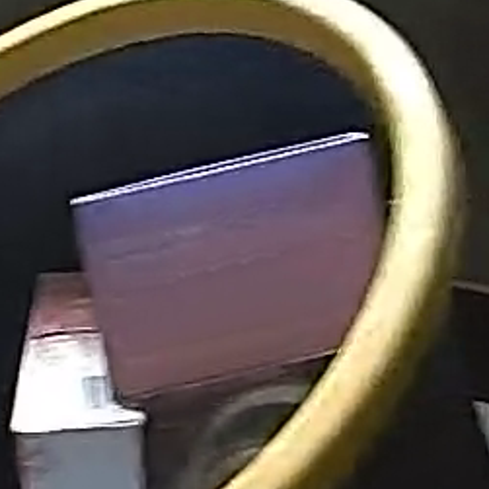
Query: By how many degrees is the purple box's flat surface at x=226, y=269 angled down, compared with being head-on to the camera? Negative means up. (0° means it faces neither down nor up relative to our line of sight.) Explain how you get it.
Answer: Normal (right, down, forward): x=-0.10, y=-0.18, z=-0.98
Result: -9
